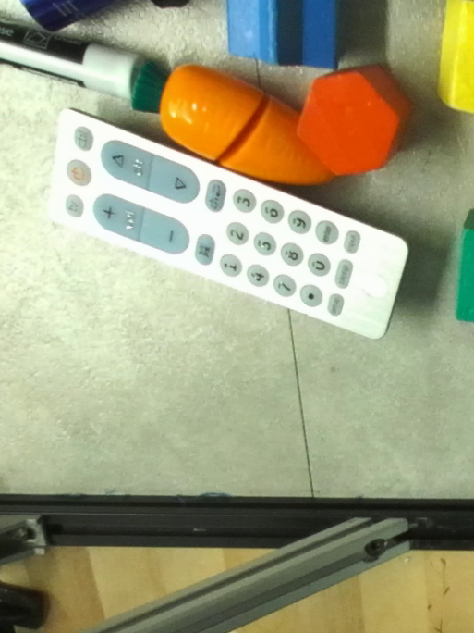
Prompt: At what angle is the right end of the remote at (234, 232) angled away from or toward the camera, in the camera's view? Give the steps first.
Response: Ends: right (398, 296); left (46, 159)
Axis, left to right (right, down, forward): (0.92, 0.33, -0.23)
Result: Toward the camera by 15°.

